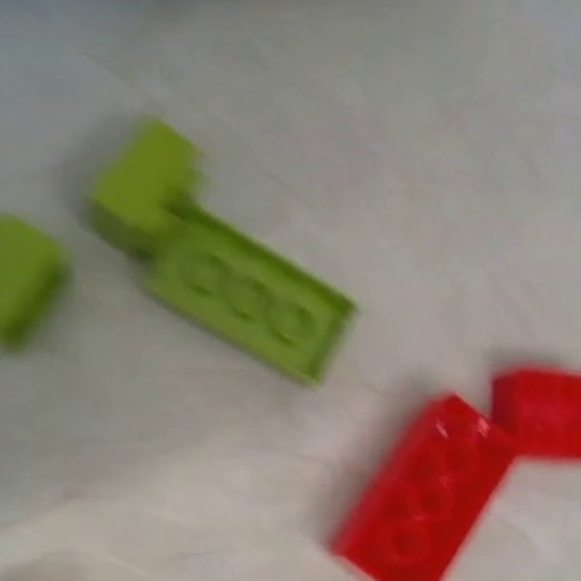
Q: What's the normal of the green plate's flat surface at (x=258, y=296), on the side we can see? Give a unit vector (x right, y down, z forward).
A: [0.20, -0.23, -0.95]
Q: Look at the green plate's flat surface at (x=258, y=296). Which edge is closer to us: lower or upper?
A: Lower
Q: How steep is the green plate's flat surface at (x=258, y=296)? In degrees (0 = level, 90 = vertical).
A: 3 degrees
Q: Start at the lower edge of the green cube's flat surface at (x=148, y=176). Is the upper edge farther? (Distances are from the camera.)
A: Yes
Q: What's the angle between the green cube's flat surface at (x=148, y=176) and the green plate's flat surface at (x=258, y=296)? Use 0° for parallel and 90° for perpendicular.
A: 2 degrees
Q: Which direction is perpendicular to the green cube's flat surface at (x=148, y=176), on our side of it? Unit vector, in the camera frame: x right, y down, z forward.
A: [0.23, -0.25, -0.94]
